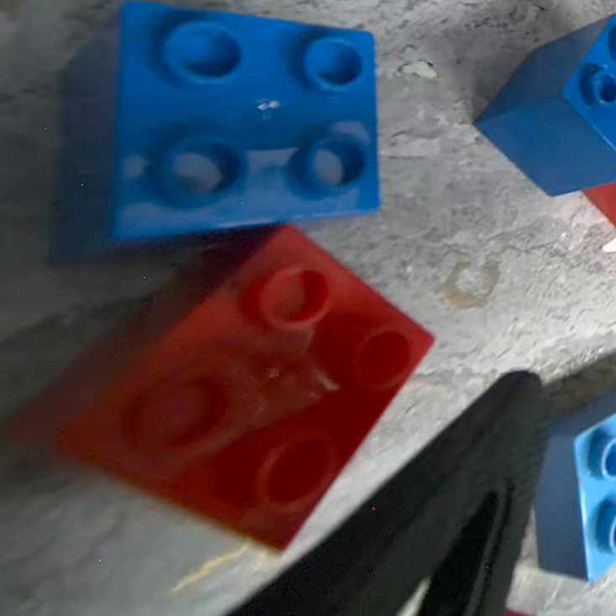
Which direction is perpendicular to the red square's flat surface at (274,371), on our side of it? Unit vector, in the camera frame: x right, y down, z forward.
[0.35, -0.07, -0.93]
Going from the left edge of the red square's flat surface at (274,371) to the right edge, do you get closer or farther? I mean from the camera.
Farther
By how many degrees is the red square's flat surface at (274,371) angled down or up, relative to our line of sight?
1 degree up
